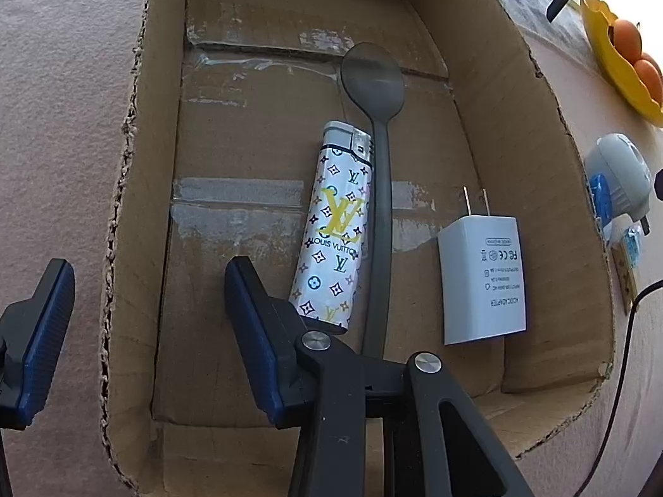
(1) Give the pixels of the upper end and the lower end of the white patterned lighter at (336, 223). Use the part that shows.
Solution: (347, 122) and (317, 324)
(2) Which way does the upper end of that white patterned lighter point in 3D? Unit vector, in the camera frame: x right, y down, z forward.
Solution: [0.14, -0.90, 0.41]
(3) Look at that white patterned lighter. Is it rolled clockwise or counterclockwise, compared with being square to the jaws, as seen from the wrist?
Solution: Clockwise
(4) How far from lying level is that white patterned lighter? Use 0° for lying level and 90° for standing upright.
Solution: 3 degrees
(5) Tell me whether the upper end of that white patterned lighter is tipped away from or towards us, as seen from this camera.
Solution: Away from us
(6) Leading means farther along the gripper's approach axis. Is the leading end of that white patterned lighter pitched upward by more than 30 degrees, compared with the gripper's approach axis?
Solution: Yes
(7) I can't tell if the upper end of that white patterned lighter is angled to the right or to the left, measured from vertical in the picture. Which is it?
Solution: To the right
